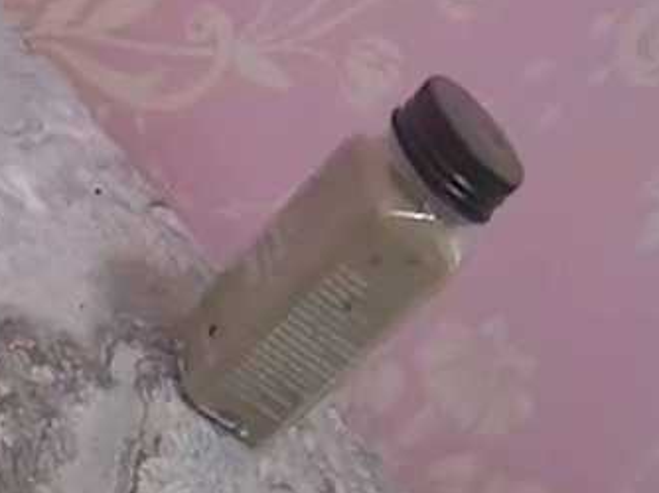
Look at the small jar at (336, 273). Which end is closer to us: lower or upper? The upper end.
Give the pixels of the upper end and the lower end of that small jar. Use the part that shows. (489, 113) and (202, 414)
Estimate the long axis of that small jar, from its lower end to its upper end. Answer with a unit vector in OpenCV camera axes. x=0.67, y=-0.67, z=-0.31
